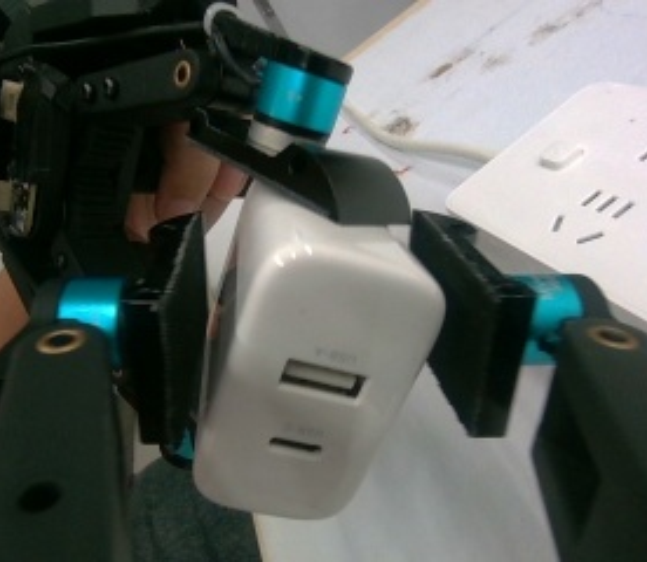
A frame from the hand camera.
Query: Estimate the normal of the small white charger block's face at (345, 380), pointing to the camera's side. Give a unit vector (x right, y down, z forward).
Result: (0.11, 0.36, -0.93)
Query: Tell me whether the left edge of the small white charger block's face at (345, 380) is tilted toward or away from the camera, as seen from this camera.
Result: toward
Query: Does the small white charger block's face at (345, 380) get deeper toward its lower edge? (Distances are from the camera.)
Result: yes
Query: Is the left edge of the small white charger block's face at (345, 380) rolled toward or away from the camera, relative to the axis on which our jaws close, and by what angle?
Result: 0°
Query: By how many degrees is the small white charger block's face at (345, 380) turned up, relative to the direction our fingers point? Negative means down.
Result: -4
